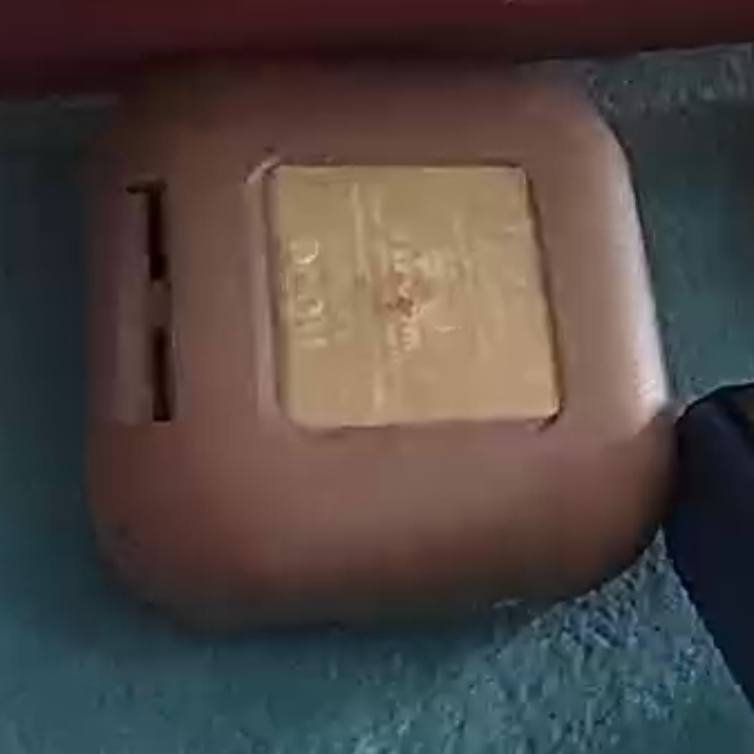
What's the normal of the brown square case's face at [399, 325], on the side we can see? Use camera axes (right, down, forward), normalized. (0.25, -0.30, -0.92)
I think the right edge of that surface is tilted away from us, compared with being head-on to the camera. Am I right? yes
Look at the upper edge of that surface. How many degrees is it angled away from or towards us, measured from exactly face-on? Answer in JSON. {"direction": "away", "degrees": 20}
